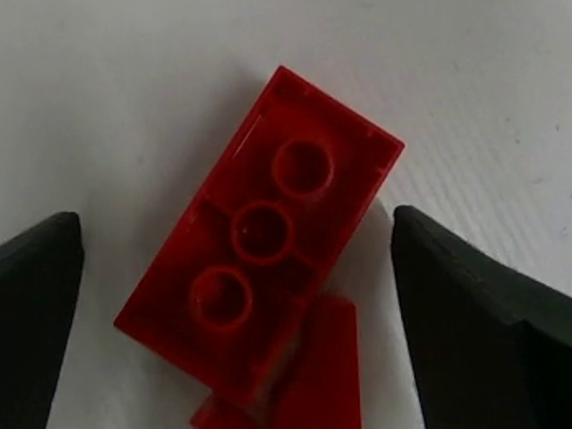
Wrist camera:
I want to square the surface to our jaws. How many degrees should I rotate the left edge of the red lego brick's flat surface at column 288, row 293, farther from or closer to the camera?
turn it farther from the camera by 3 degrees
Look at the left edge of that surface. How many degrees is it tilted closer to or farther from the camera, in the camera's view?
closer by 5 degrees
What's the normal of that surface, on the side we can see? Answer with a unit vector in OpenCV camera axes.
[0.08, 0.03, -1.00]
